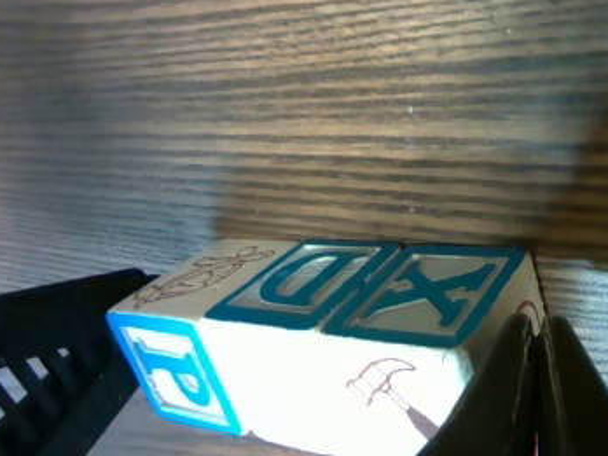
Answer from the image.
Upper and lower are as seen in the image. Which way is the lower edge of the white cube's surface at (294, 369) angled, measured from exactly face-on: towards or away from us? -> Away
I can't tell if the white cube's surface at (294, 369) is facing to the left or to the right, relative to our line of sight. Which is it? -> Left
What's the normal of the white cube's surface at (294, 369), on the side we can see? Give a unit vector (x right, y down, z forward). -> (-0.64, 0.46, -0.61)
